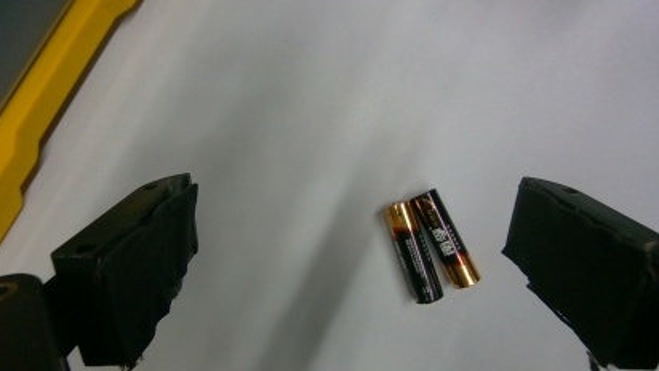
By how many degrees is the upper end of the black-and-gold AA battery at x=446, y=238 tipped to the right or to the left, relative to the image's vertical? left by 27 deg
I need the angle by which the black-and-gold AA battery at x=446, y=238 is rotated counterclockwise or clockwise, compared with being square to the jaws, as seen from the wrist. CCW by 28 deg
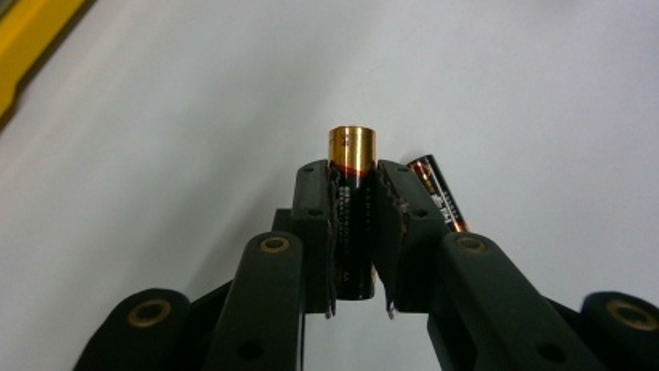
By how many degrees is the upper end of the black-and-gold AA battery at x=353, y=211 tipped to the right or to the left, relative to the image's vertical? right by 1 deg
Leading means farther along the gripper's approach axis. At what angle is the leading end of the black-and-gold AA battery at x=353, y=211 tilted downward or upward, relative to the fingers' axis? up by 73 deg
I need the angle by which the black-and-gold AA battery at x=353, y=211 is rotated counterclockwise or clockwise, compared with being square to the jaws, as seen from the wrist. CW by 1 deg
